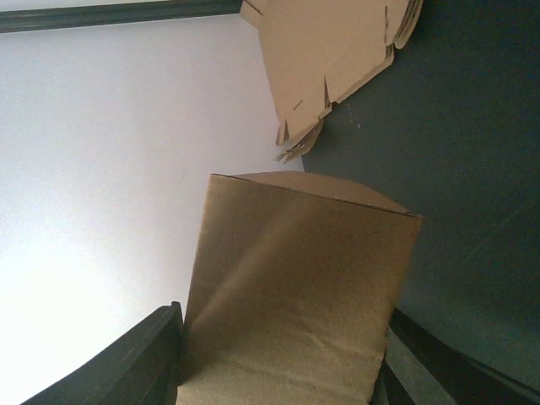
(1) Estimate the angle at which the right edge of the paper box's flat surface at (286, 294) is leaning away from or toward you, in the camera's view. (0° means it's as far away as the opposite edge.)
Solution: Toward by 5 degrees.
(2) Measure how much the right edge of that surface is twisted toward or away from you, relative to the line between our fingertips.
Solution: Toward by 7 degrees.
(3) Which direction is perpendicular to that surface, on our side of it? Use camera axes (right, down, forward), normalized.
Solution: [-0.14, 0.07, -0.99]
